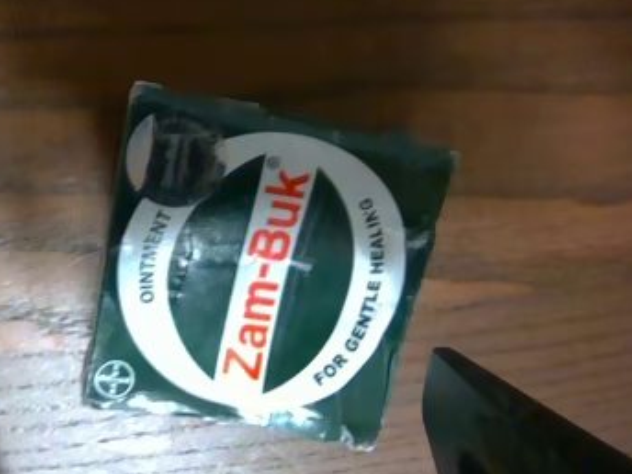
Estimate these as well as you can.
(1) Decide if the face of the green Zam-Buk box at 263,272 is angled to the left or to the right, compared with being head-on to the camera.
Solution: right
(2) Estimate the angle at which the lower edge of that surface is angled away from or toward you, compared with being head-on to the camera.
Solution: 20 deg away
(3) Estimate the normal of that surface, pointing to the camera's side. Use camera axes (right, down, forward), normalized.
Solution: (0.30, 0.27, -0.91)
